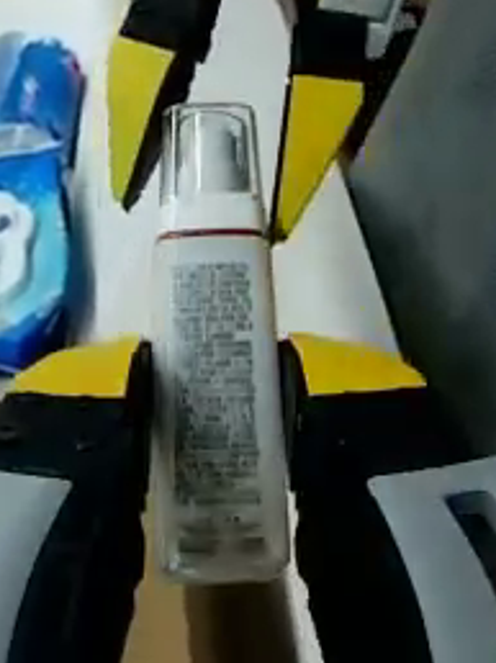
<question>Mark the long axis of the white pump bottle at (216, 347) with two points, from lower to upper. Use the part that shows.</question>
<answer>(230, 584) and (205, 103)</answer>
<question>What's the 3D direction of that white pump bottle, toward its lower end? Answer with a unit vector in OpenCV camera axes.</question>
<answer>(0.07, 0.97, -0.25)</answer>
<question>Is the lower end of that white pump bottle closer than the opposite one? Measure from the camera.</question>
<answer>yep</answer>
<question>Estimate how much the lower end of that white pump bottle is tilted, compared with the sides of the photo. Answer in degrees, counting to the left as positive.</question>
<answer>-3</answer>
